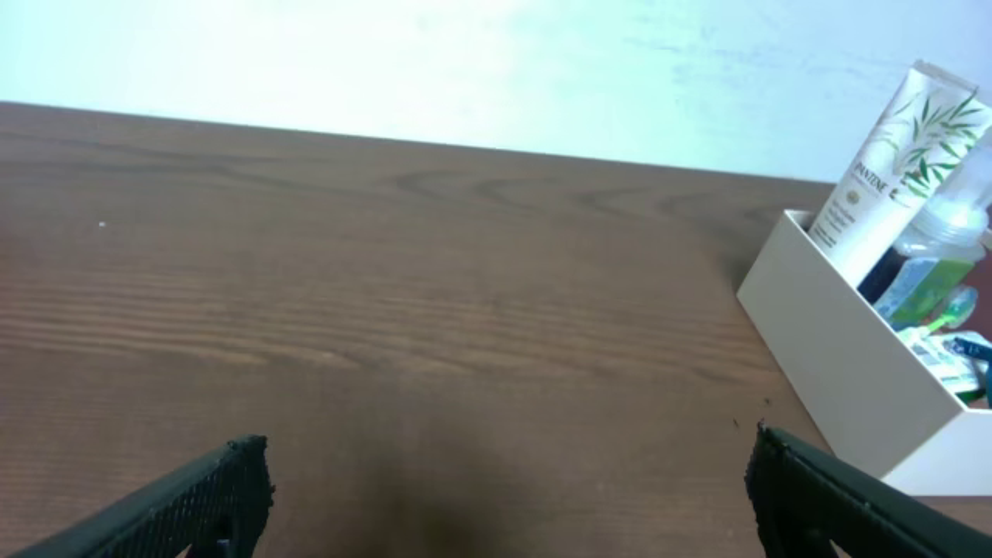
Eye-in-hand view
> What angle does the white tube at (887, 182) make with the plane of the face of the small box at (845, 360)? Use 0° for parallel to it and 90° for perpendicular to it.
9°
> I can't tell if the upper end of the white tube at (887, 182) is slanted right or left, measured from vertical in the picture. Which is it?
right
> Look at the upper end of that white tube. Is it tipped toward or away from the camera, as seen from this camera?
toward the camera
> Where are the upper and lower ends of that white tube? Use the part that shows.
(967, 73) and (823, 272)
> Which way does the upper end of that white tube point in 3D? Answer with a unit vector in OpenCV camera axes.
x=0.22, y=-0.80, z=-0.56
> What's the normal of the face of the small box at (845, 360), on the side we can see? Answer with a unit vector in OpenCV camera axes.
x=-1.00, y=-0.02, z=-0.09
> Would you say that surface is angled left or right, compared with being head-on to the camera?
left
